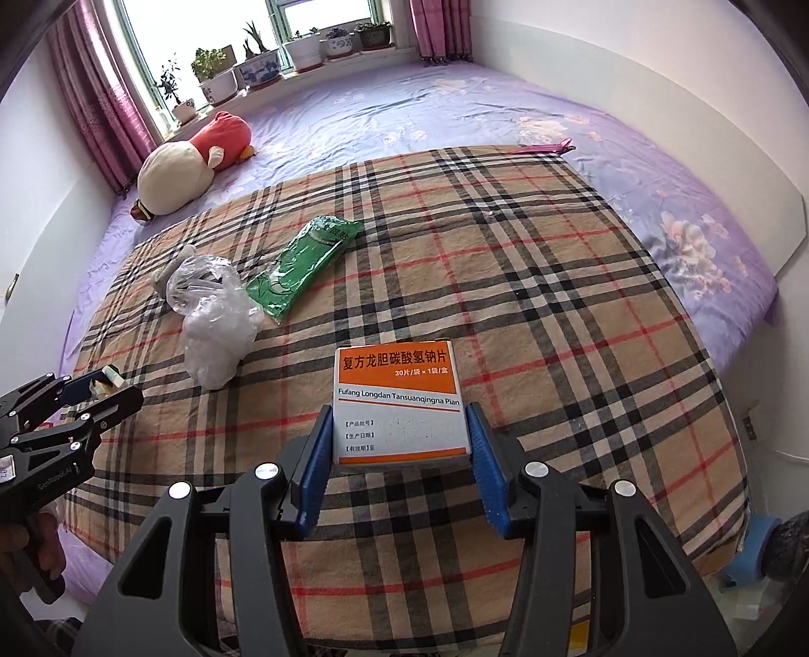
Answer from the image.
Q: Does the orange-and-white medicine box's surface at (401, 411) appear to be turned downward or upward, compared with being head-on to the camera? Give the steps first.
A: Normal (right, down, forward): [-0.05, -0.57, -0.82]
Result: Up.
